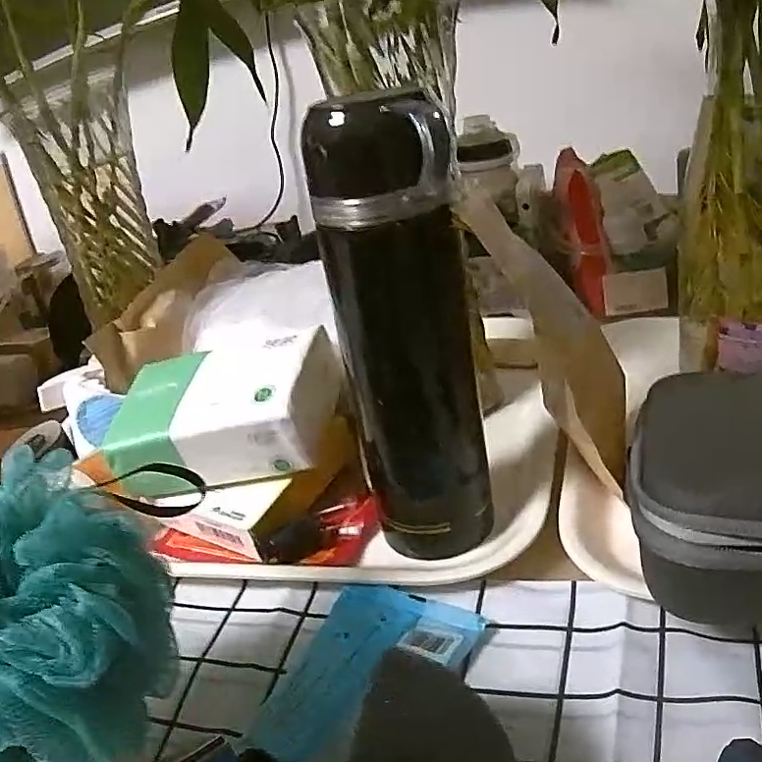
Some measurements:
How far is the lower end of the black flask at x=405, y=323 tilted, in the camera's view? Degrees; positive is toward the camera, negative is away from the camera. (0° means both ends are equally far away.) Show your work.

Ends: lower x=441, y=559; upper x=373, y=90
Axis, upper to lower (right, down, forward): [0.16, 0.86, 0.48]
Result: -28

